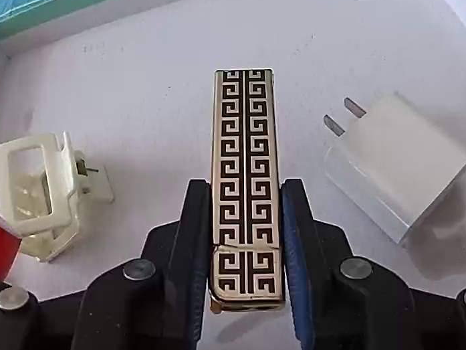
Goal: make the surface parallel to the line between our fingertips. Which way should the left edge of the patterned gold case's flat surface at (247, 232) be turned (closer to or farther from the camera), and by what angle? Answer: Turn it 2° farther from the camera
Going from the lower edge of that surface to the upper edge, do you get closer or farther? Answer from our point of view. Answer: Farther
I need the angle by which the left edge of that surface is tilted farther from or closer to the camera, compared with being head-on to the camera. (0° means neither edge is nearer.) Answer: 3° closer to the camera
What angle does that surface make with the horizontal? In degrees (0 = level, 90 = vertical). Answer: 15°
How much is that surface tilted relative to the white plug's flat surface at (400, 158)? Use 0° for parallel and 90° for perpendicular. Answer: 17°
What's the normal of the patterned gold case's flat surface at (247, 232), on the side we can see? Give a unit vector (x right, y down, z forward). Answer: (0.02, -0.54, -0.84)
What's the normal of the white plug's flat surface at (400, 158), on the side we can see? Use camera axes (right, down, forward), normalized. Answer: (-0.23, -0.40, -0.89)
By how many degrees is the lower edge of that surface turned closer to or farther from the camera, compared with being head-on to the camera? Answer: 26° closer to the camera
